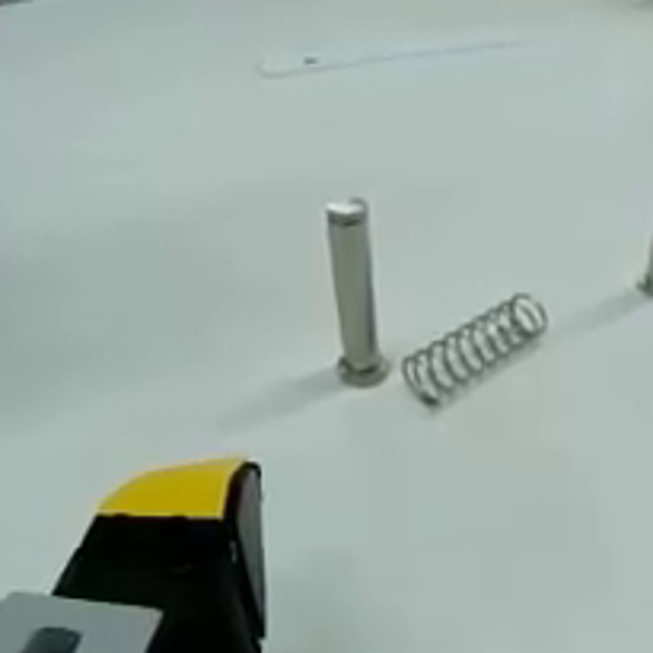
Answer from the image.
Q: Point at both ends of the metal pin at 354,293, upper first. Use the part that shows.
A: 347,201 and 365,384
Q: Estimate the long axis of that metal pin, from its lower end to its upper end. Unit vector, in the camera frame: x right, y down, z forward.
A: (-0.10, -0.79, -0.61)
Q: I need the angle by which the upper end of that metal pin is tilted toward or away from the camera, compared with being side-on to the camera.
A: Toward the camera by 36°
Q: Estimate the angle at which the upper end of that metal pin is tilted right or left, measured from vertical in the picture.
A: Left by 6°
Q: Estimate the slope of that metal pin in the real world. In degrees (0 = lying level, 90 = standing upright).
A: 89°
